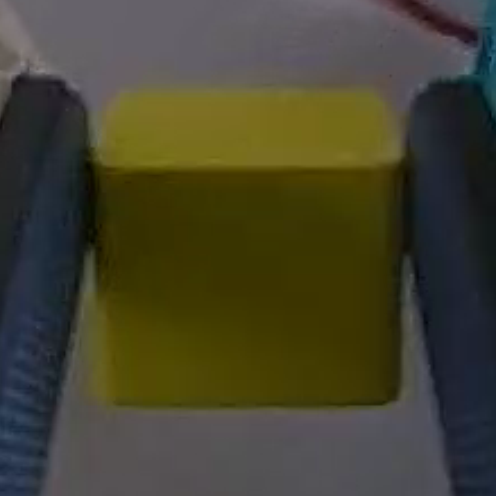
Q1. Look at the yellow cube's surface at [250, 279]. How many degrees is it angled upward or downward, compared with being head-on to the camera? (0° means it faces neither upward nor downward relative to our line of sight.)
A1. 27° down

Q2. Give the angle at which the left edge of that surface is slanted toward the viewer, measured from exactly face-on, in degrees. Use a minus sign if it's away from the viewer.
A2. -2

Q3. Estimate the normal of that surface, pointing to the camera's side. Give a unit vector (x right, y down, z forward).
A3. [-0.03, 0.44, -0.90]

